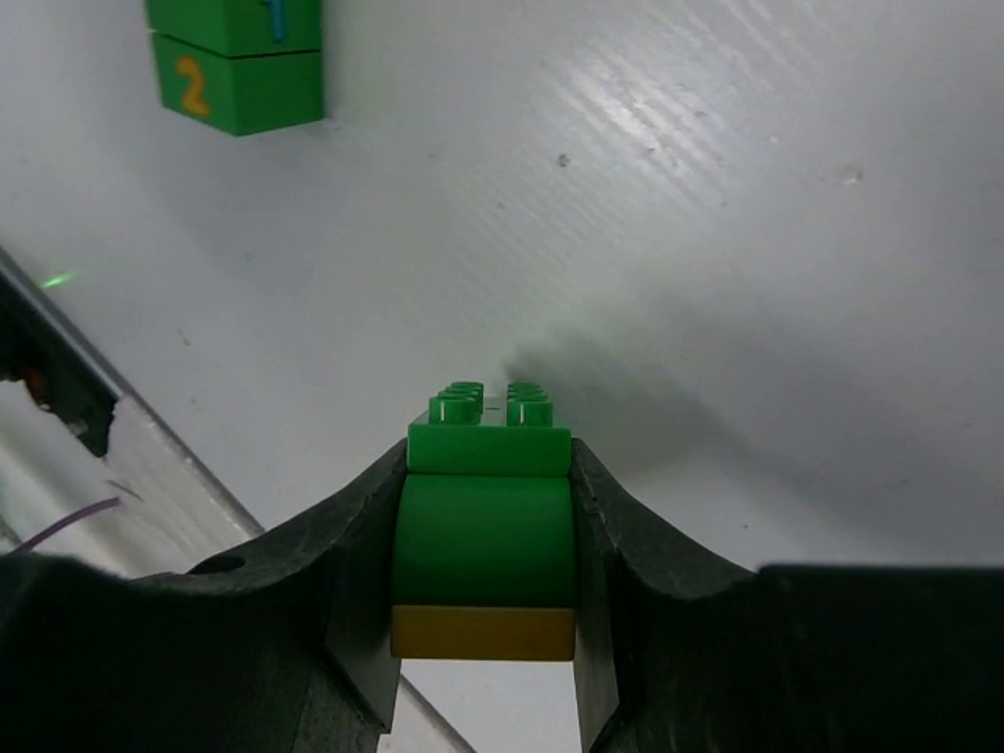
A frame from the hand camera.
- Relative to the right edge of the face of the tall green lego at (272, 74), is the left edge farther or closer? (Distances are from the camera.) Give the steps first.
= Normal (right, down, forward): (0.79, 0.47, -0.39)
Result: closer
